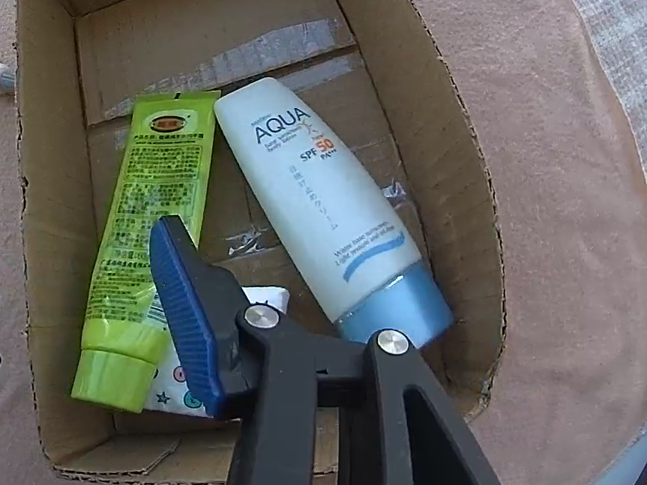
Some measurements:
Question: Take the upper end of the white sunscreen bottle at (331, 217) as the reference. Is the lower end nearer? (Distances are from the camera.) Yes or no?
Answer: yes

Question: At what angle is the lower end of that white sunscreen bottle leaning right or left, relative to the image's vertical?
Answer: right by 33°

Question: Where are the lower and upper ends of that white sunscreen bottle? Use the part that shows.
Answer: (413, 355) and (234, 85)

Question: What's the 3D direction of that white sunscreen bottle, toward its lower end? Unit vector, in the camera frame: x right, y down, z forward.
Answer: (0.55, 0.80, -0.25)

